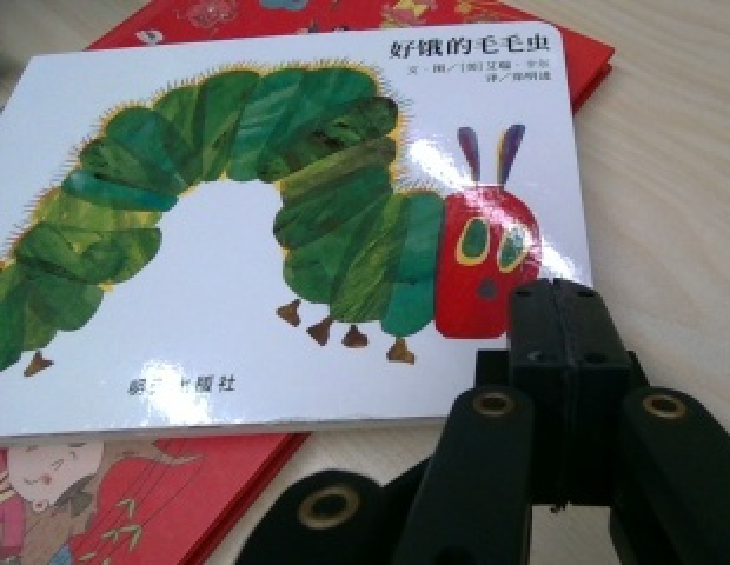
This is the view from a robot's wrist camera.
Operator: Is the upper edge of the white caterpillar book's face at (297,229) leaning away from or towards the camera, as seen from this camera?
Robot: Away
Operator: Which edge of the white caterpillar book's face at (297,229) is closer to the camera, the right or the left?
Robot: Right
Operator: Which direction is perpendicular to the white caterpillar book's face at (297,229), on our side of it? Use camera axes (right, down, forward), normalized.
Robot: [-0.27, -0.41, -0.87]
